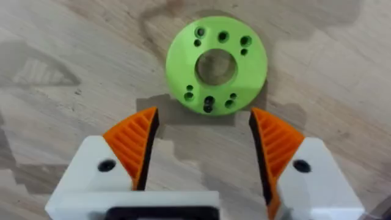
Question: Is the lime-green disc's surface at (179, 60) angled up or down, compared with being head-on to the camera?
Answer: Down

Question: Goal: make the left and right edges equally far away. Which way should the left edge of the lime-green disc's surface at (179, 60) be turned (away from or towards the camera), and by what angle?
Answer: Turn it 7° towards the camera

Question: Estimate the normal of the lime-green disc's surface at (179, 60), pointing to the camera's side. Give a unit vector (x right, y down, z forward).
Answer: x=-0.06, y=0.37, z=-0.93

